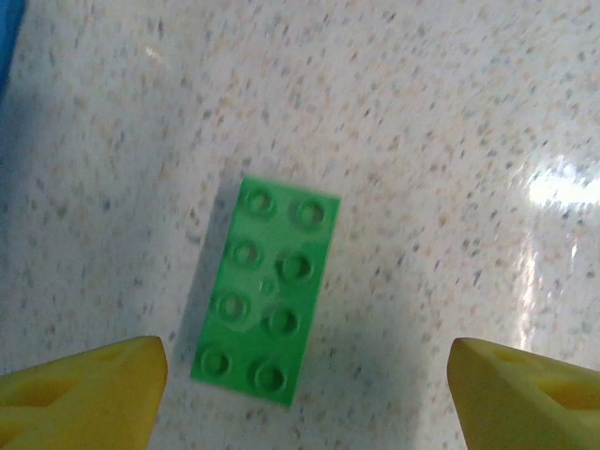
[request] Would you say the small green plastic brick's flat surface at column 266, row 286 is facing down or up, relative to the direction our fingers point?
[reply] up
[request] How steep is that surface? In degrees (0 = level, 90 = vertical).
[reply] 1 degree
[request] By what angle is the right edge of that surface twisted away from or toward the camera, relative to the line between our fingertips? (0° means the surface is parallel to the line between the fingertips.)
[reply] toward the camera by 2 degrees
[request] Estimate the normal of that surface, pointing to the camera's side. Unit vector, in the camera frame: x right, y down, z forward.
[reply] x=-0.06, y=-0.15, z=-0.99
